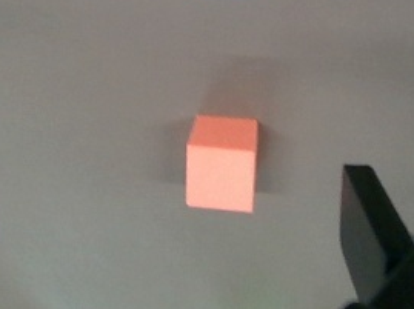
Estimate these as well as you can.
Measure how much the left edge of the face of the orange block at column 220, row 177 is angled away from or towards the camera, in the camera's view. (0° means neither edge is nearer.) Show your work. Normal (right, down, forward): (-0.13, 0.49, -0.86)
Result: 7 degrees away from the camera
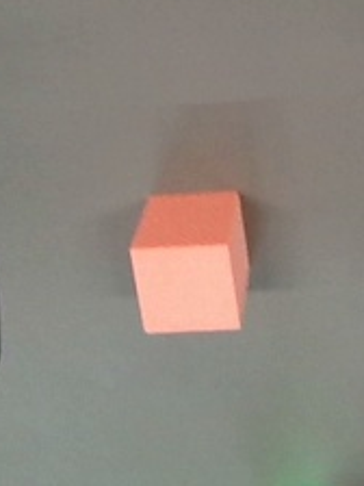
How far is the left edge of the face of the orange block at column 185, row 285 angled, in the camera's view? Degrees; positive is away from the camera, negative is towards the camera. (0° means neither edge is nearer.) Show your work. Normal (right, down, forward): (-0.15, 0.56, -0.82)
Result: 11
